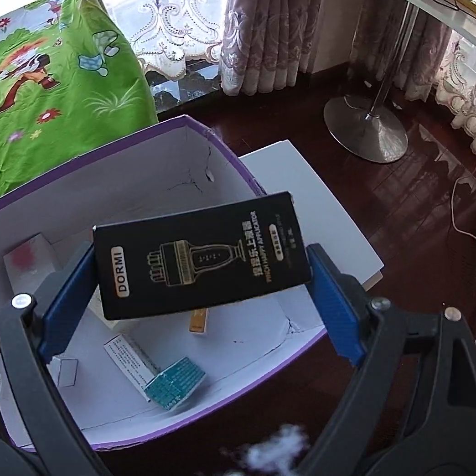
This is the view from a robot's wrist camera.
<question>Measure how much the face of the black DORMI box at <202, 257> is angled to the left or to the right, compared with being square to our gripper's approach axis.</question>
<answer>1 deg right.</answer>
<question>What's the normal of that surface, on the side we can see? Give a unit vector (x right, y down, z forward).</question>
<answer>x=0.13, y=-0.19, z=-0.97</answer>
